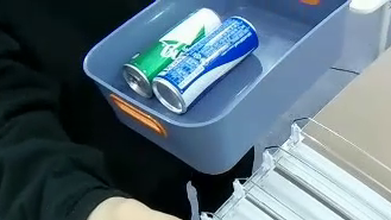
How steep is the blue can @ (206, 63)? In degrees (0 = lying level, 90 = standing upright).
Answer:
0°
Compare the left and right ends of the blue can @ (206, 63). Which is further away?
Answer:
the right end
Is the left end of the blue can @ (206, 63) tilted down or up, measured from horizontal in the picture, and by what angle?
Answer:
39° down
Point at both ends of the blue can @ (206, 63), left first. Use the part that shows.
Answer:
(161, 101) and (253, 26)
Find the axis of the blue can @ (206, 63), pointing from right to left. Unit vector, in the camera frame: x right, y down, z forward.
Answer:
x=-0.68, y=0.63, z=-0.38
